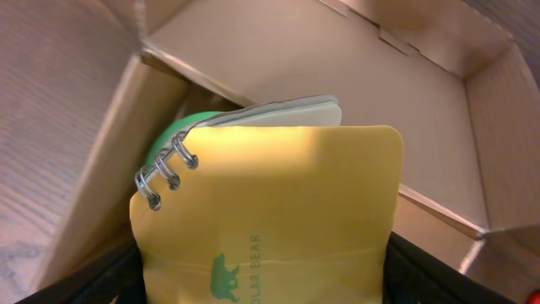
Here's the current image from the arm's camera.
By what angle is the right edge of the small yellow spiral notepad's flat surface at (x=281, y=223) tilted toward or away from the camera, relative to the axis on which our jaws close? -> 4 degrees away from the camera
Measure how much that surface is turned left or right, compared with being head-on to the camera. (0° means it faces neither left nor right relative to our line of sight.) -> 7 degrees right
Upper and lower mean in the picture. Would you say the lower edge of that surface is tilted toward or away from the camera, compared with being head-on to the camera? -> away from the camera
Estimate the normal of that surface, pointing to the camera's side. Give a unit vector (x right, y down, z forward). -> (0.07, 0.19, -0.98)
